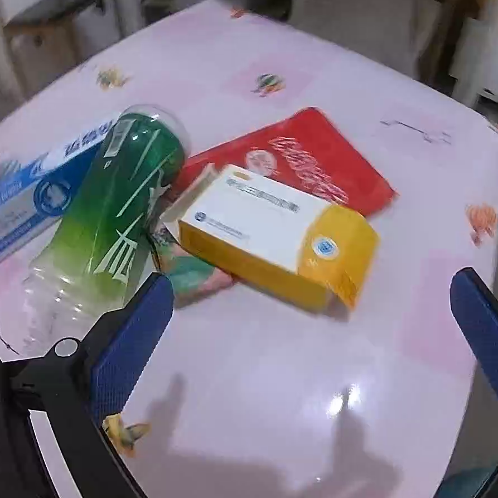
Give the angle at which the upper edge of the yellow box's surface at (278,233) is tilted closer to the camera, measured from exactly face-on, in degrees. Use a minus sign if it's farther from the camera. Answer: -36
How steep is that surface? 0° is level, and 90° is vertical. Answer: 2 deg
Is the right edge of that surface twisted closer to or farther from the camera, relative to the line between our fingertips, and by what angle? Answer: 7 deg farther
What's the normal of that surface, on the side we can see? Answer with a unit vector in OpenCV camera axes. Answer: [-0.01, -0.55, -0.84]
